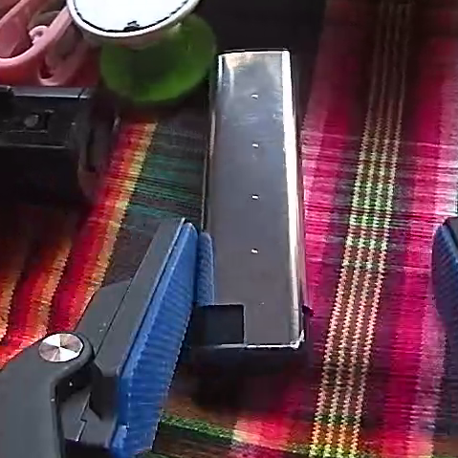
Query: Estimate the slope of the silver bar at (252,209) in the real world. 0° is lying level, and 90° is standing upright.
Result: 1 degree
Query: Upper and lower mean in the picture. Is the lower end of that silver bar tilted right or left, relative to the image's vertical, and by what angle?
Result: 2 degrees right
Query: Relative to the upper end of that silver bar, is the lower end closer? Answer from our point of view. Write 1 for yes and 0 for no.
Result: 1
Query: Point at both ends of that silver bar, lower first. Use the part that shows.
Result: (257,366) and (249,51)
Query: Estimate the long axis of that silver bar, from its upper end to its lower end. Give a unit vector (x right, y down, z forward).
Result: (0.00, 0.92, -0.39)
